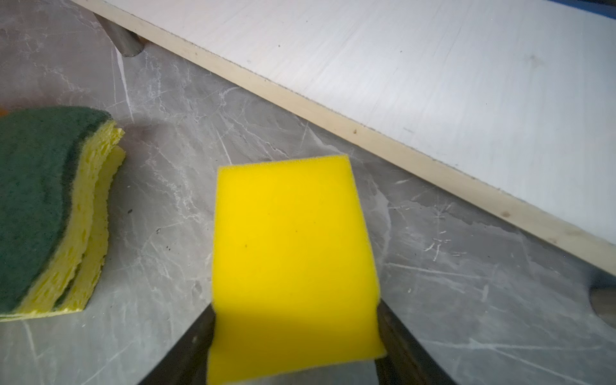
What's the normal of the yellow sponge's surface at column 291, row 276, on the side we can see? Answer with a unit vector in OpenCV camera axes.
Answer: x=0.05, y=-0.44, z=-0.89
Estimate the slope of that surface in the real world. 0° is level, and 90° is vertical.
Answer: 0°
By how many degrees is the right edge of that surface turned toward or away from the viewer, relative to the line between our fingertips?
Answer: away by 1°
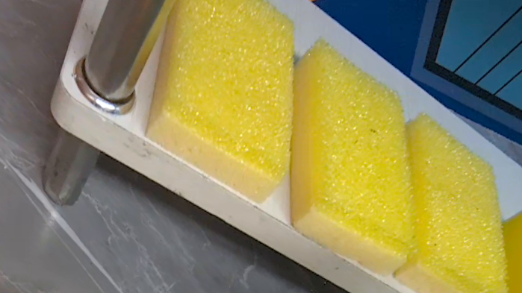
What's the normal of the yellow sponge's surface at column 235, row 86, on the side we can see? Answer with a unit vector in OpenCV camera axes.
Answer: x=0.60, y=-0.62, z=-0.51
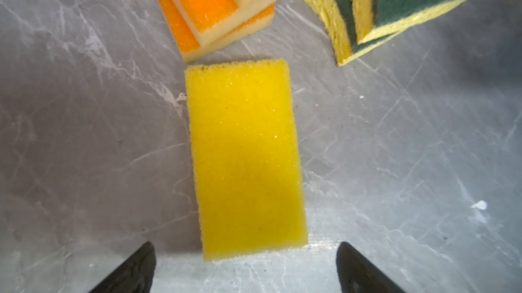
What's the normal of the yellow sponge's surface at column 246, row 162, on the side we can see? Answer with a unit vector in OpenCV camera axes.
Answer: x=0.16, y=-0.04, z=-0.99
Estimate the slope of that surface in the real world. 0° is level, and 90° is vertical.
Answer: 2°
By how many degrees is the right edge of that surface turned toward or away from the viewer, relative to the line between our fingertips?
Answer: away by 4°
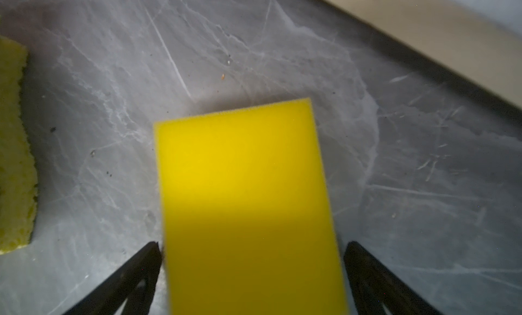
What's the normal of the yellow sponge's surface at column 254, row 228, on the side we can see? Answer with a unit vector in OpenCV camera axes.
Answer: x=0.03, y=-0.05, z=-1.00
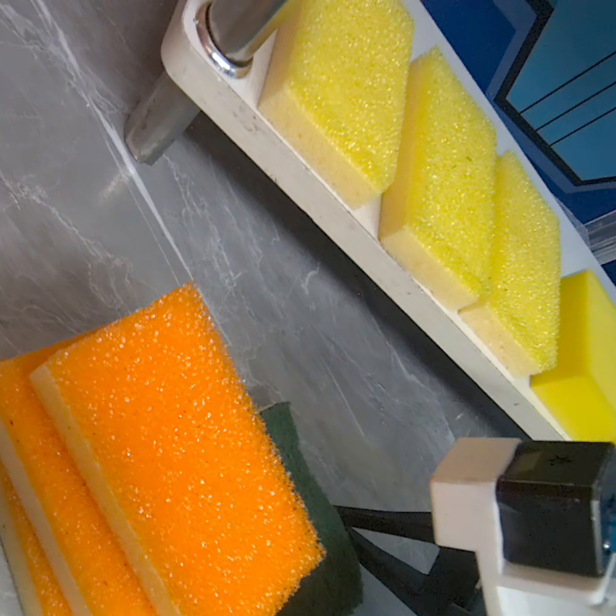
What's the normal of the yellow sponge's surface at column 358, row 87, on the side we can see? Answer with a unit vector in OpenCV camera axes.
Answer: x=0.76, y=-0.32, z=-0.57
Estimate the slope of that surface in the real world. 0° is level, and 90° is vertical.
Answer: 1°
